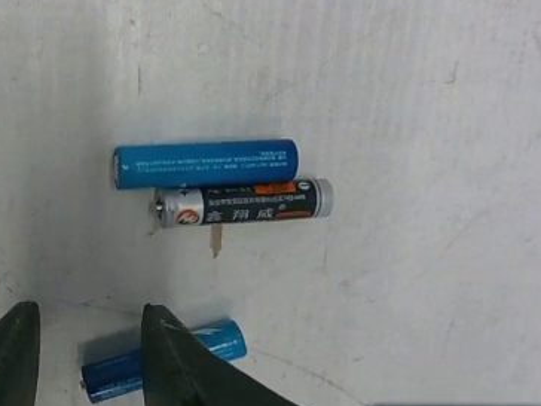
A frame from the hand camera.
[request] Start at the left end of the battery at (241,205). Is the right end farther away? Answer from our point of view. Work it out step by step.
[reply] Ends: right (332,197); left (155,212)
Axis, left to right (right, down, forward): x=0.92, y=-0.07, z=0.39
Result: Yes
